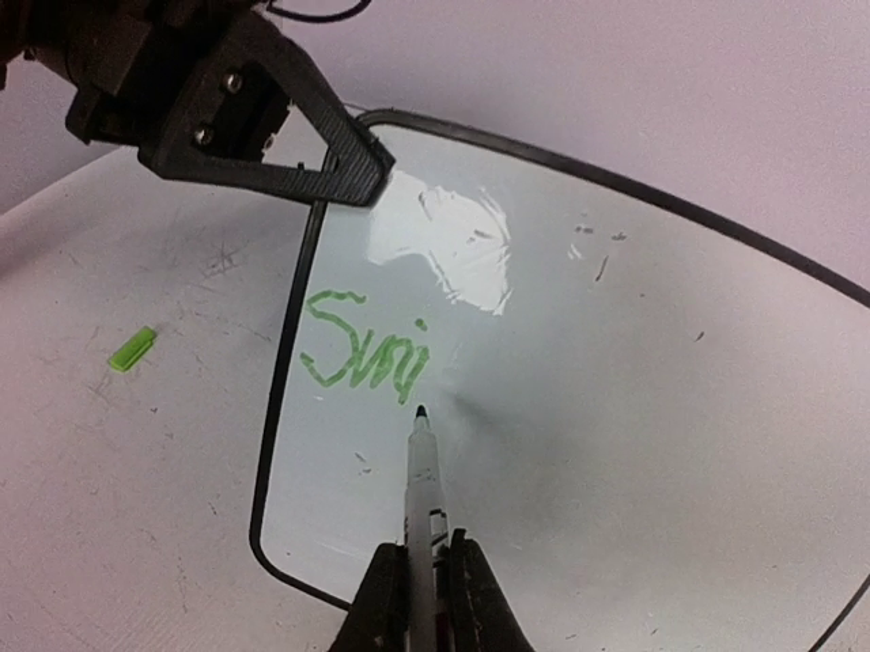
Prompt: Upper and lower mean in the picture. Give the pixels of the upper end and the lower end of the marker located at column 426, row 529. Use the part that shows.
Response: column 423, row 406 and column 428, row 651

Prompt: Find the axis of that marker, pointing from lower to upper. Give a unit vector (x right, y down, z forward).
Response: (-0.03, -0.34, 0.94)

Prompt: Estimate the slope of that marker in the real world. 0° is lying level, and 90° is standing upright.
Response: 26°

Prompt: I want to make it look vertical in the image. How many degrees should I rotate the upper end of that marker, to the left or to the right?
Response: Turn it 1° right

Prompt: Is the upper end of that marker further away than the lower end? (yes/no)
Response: Yes

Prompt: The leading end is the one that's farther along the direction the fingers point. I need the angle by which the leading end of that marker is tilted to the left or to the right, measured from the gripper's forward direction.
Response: 0°

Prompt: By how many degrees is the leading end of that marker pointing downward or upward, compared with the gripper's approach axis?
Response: 6° down

